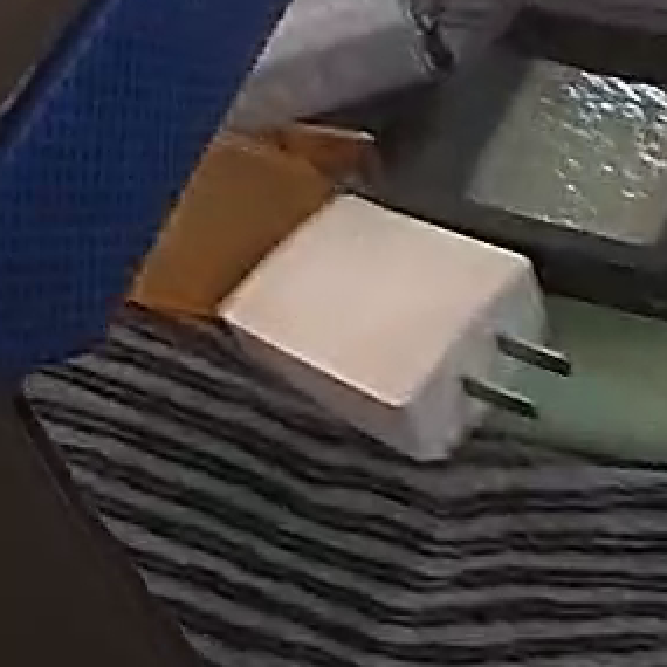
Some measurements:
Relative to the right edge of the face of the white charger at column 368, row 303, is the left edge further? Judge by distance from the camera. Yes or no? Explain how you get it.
Normal (right, down, forward): x=-0.28, y=-0.64, z=-0.71
Result: Yes
